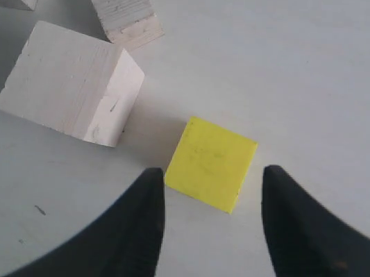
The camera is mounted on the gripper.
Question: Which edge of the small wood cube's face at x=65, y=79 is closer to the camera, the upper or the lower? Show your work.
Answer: Normal (right, down, forward): x=-0.13, y=-0.09, z=-0.99
Result: Lower.

